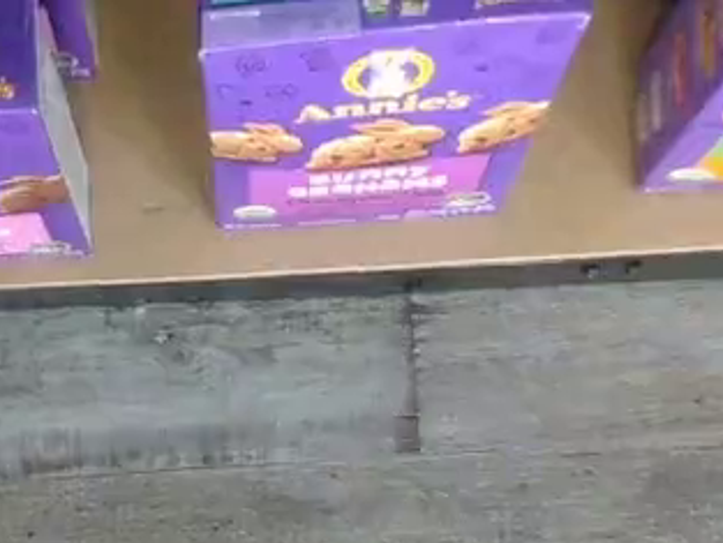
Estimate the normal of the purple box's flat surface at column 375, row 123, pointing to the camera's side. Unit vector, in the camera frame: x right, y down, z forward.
x=0.08, y=0.95, z=-0.30

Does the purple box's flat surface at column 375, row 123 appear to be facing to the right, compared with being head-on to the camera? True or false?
True

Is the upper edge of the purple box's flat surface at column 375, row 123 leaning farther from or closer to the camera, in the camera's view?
Closer to the camera

